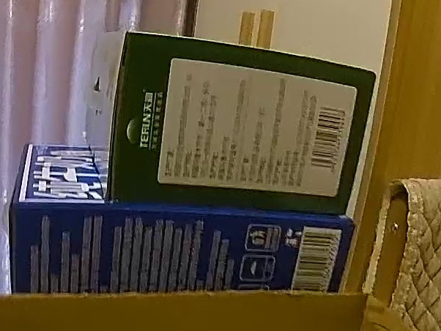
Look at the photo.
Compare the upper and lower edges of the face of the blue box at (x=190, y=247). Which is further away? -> Lower
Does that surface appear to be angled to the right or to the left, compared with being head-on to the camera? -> Right
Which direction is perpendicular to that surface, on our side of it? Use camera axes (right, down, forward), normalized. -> x=0.29, y=0.23, z=-0.93
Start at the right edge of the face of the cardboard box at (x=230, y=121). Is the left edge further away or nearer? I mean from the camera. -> Nearer
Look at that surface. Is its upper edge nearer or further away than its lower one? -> Nearer
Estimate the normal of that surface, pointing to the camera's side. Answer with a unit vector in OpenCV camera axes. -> x=0.29, y=0.24, z=-0.93
